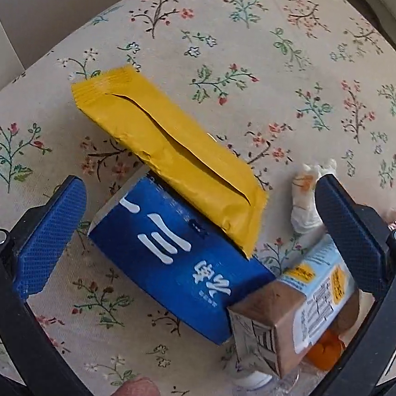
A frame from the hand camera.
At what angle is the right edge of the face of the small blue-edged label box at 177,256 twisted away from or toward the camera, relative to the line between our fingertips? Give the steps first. Normal (right, down, forward): [0.31, -0.01, -0.95]
Line between the fingertips: [1.00, 0.00, 0.00]
Result: Away by 18 degrees.
